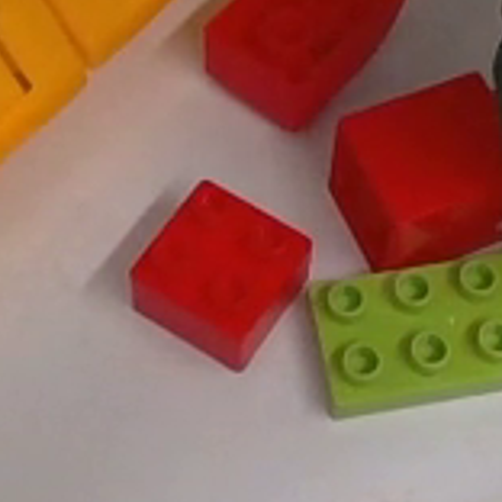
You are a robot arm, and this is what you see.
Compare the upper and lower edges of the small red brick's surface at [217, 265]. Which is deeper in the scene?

upper

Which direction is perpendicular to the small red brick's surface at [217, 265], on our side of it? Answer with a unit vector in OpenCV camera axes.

[0.03, -0.46, -0.89]

